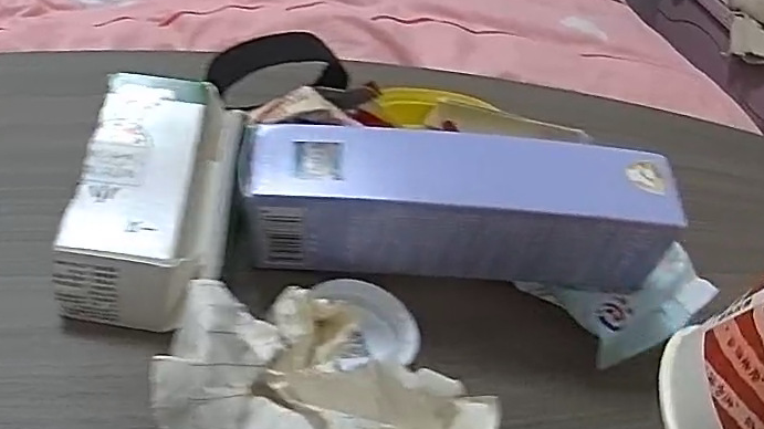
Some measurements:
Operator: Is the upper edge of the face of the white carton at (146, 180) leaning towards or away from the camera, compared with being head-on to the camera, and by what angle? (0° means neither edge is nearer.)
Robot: away from the camera by 39 degrees
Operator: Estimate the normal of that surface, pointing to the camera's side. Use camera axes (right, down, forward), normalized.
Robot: [0.27, -0.58, -0.77]
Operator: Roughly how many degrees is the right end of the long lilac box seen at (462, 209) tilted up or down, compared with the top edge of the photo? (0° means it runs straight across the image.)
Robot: down by 5 degrees
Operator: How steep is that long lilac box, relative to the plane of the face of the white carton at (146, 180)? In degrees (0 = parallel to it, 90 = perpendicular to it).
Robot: 10 degrees
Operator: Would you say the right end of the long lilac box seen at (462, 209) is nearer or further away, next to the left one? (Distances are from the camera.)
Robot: further away
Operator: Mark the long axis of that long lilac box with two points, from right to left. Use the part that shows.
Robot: (684, 236) and (236, 193)
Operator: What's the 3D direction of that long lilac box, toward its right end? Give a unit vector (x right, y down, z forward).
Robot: [0.99, 0.07, 0.08]
